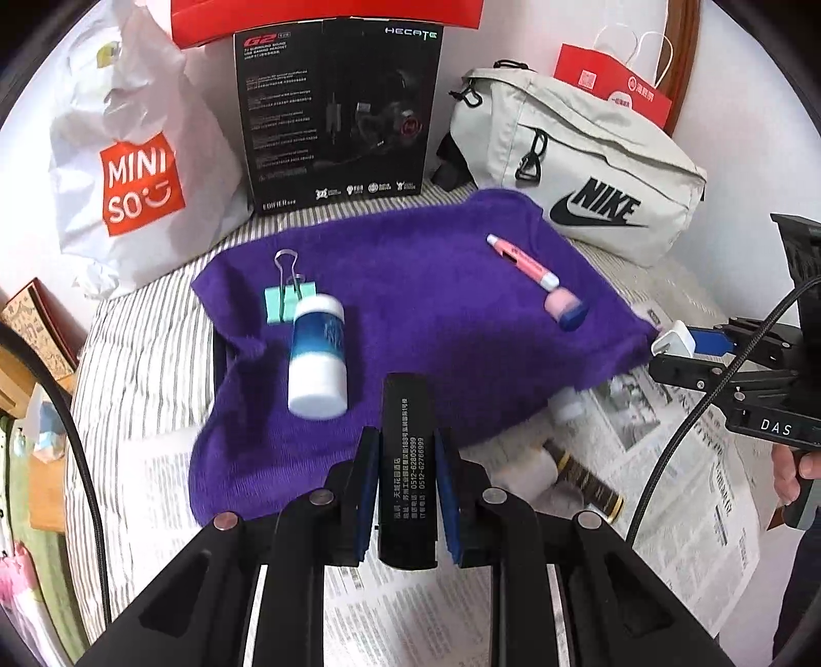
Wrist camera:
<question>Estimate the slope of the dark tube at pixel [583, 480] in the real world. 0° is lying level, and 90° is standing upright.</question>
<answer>2°</answer>
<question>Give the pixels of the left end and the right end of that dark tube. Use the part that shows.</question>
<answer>[545, 445] and [620, 514]</answer>
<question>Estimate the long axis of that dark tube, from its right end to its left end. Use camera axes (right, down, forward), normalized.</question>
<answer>x=-0.69, y=-0.59, z=0.42</answer>
